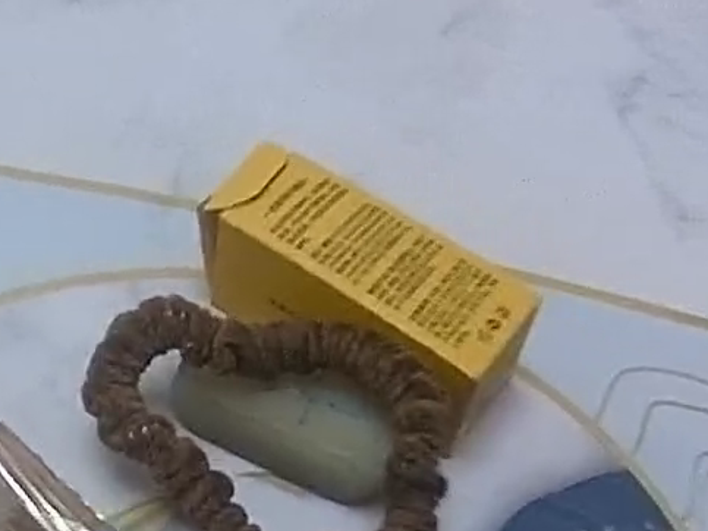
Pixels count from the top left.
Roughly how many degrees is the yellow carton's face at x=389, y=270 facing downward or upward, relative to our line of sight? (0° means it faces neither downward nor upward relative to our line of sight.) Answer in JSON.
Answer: {"direction": "up", "degrees": 43}
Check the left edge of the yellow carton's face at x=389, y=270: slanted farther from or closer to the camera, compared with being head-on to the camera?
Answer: closer
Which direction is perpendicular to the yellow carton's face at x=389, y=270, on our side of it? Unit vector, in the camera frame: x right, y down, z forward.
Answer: [0.15, -0.67, -0.72]
